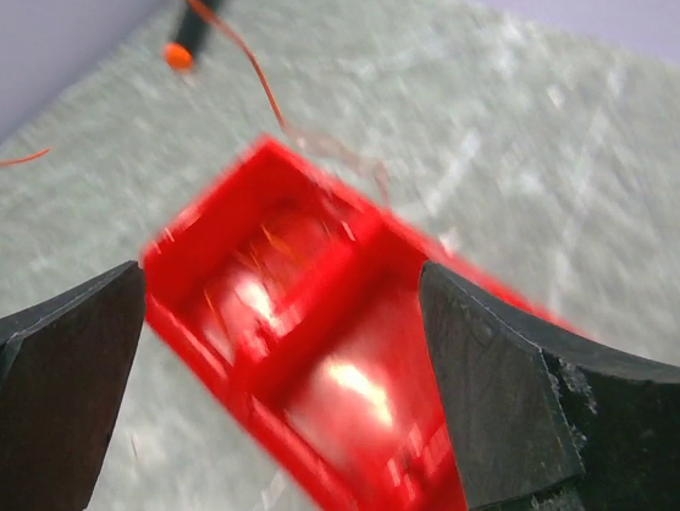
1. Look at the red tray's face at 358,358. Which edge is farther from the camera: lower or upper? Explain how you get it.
Normal (right, down, forward): [-0.12, -0.43, -0.90]
Result: upper
